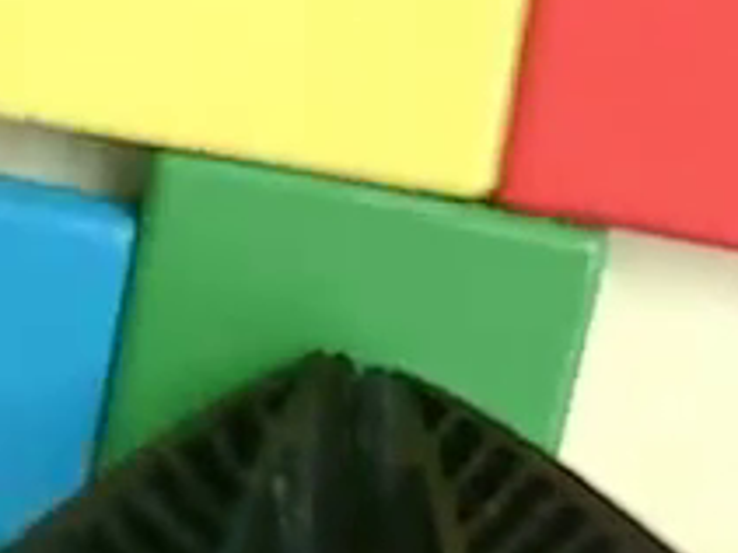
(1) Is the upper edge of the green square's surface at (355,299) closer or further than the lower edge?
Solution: closer
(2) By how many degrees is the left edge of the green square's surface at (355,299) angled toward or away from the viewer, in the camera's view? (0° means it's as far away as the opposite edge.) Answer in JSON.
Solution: {"direction": "none", "degrees": 0}
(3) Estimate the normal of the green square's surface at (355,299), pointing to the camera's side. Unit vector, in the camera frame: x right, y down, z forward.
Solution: x=0.01, y=0.36, z=-0.93
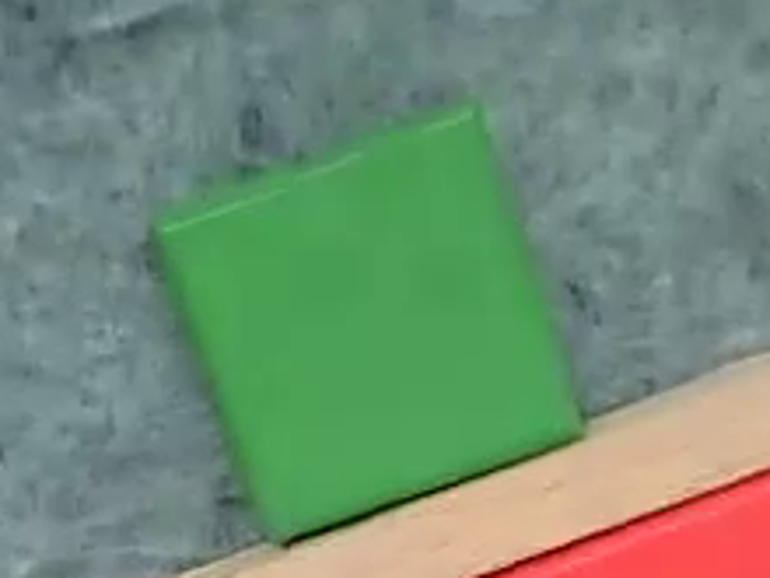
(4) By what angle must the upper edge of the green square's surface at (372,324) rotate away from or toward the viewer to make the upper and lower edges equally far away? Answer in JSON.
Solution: {"turn": "away", "degrees": 4}
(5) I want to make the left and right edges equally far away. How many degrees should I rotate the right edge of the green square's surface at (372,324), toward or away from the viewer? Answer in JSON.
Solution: {"turn": "away", "degrees": 3}
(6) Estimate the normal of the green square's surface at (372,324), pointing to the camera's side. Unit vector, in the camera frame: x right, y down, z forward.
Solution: x=-0.04, y=0.05, z=-1.00
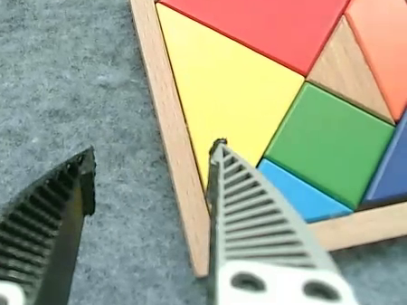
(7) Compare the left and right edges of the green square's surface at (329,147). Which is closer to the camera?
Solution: left
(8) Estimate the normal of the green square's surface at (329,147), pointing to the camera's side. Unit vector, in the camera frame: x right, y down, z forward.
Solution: x=0.08, y=-0.23, z=-0.97
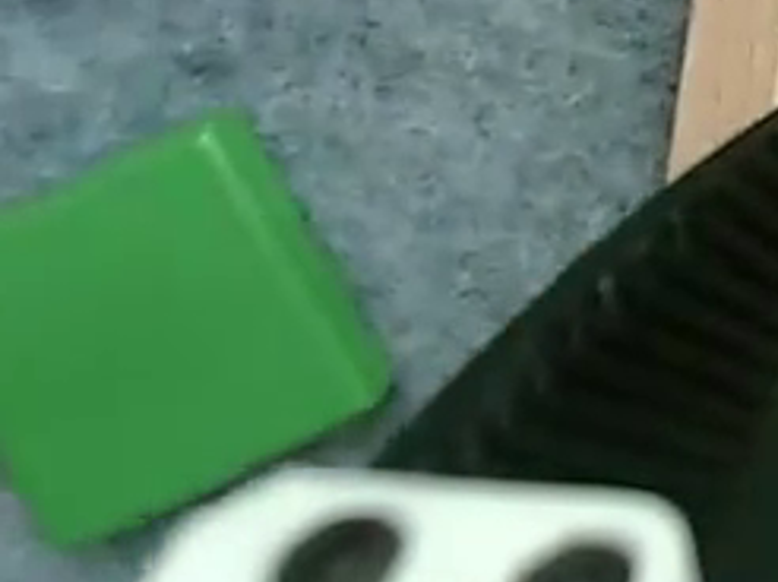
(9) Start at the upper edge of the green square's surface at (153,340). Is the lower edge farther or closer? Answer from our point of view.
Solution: farther
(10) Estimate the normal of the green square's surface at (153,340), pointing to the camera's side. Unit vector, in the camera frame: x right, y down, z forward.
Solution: x=-0.22, y=0.40, z=-0.89
